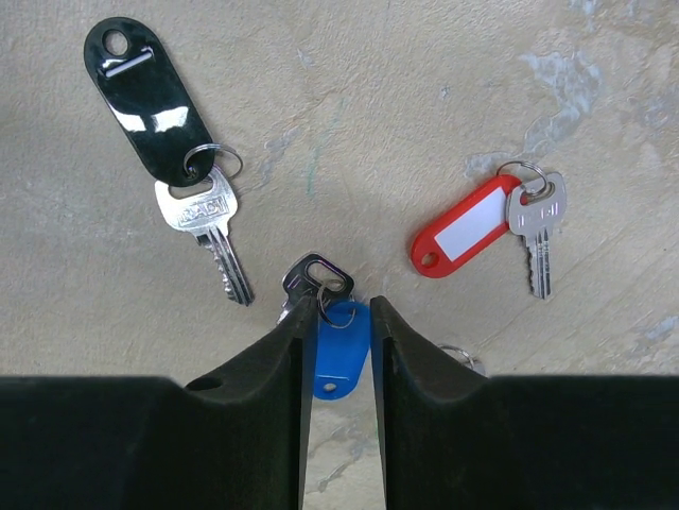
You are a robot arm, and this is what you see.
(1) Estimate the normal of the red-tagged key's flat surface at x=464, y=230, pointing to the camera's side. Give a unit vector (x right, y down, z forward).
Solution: [0.20, 0.40, -0.90]
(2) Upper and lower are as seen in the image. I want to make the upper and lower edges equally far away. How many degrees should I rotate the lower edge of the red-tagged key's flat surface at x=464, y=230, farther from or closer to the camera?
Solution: turn it closer to the camera by 23°
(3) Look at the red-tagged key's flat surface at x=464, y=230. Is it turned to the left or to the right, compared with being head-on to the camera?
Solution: right
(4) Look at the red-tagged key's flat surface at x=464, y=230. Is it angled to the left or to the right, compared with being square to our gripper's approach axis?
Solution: right
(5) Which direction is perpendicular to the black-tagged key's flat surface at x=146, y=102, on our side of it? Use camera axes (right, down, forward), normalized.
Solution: [0.12, 0.33, -0.94]
